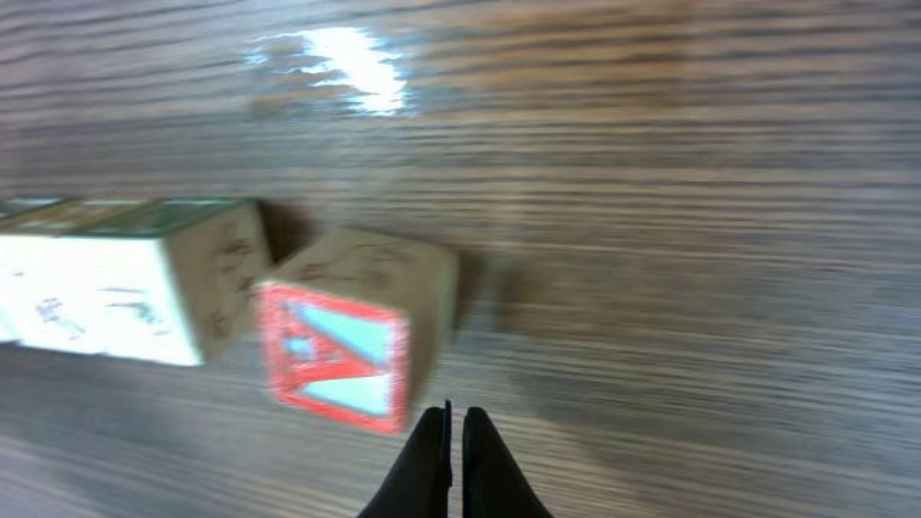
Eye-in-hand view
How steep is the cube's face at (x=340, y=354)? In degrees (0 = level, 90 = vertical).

4°.

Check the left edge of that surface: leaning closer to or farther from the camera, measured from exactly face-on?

Farther from the camera.

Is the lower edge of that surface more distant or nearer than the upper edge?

More distant.

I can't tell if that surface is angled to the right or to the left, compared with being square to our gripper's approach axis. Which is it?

To the left.

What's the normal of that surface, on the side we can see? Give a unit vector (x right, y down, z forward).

(-0.26, 0.34, -0.90)

